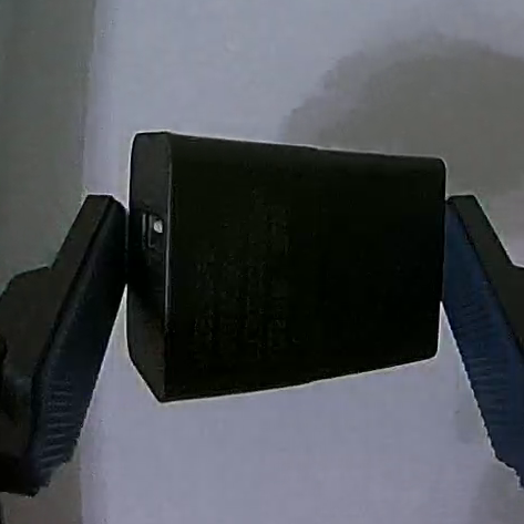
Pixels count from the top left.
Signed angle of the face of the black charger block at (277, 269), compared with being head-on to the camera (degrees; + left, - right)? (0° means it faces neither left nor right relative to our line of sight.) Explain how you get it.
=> Normal (right, down, forward): (0.30, 0.16, -0.94)
Result: -19
